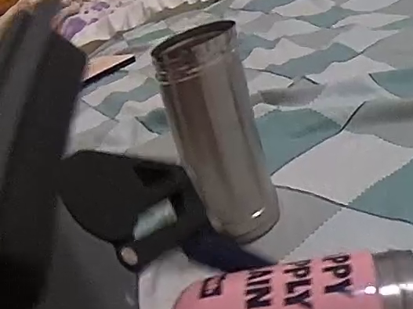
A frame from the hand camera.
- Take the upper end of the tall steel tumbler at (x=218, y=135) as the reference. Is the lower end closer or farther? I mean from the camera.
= farther
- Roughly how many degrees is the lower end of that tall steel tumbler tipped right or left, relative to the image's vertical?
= right by 18 deg
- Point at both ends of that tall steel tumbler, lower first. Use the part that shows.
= (x=255, y=239) and (x=189, y=29)
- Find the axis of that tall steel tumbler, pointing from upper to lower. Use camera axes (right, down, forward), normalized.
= (0.36, 0.87, 0.35)
